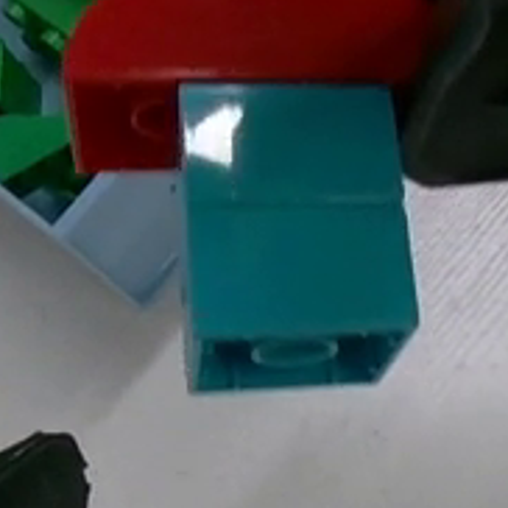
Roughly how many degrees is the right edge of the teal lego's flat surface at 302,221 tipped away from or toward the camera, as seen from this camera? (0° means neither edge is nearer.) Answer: away from the camera by 5 degrees
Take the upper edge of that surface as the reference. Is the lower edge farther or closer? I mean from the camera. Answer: closer
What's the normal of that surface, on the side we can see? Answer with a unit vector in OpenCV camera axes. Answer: x=0.03, y=-0.38, z=-0.92
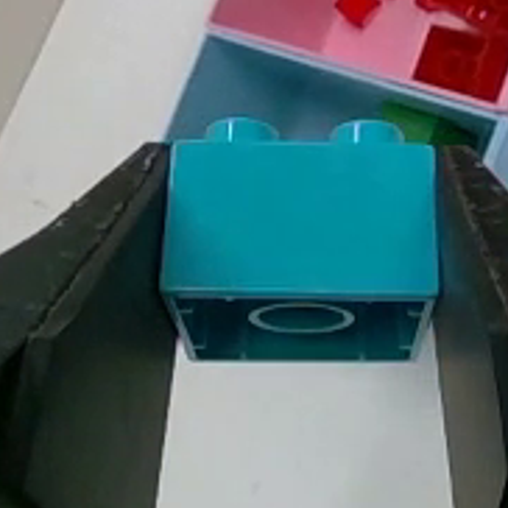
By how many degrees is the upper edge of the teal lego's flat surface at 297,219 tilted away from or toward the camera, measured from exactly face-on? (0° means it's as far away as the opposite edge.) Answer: away from the camera by 14 degrees
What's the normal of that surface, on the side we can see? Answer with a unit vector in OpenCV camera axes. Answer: x=-0.02, y=-0.21, z=-0.98
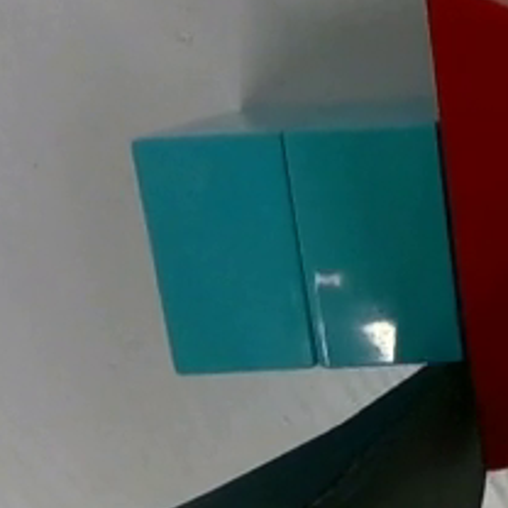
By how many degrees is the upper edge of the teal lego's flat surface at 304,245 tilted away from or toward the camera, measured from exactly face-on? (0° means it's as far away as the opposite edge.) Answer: toward the camera by 14 degrees
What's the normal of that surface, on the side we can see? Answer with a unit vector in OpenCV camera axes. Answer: x=-0.41, y=0.24, z=-0.88
